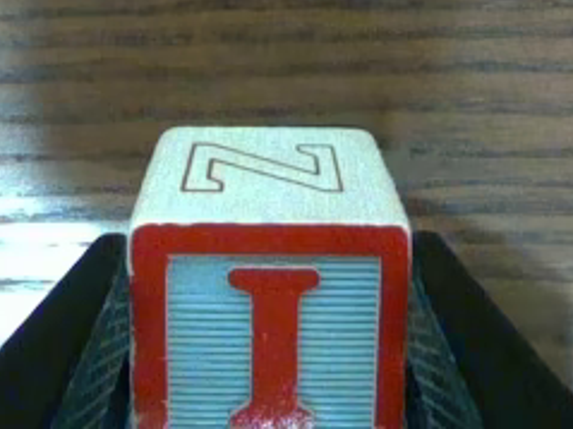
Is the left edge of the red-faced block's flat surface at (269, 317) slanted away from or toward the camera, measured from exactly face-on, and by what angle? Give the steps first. Normal (right, down, forward): [0.04, 0.36, -0.93]
Result: toward by 1 degree
